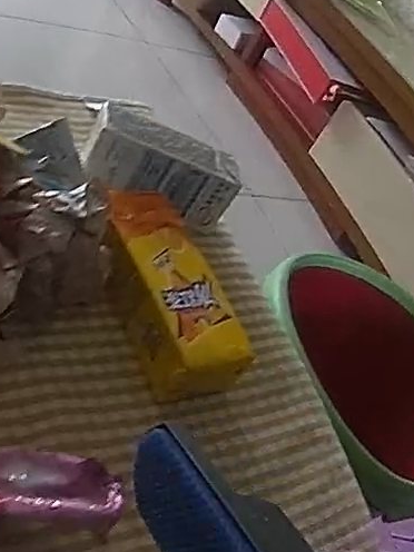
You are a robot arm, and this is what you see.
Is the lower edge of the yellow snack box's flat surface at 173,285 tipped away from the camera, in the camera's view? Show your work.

Normal (right, down, forward): x=0.51, y=-0.63, z=-0.58
Result: nope

